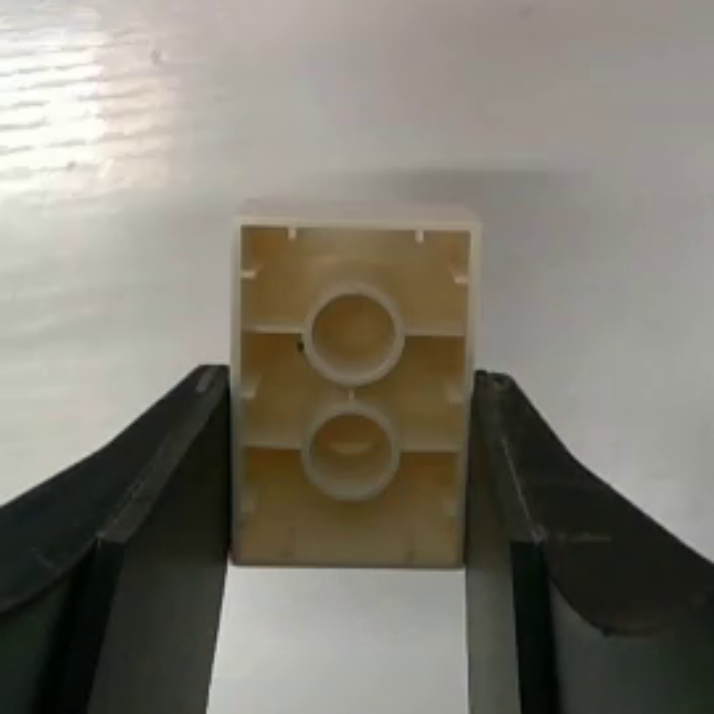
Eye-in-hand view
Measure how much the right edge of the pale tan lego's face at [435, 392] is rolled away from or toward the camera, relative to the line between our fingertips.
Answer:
Away from the camera by 4 deg.
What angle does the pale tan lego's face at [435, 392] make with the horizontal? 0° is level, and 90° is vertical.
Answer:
4 deg.
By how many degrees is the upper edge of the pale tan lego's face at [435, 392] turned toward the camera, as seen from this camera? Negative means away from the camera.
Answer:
13
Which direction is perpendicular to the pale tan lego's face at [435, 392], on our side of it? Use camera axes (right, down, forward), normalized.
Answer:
[0.04, 0.18, -0.98]
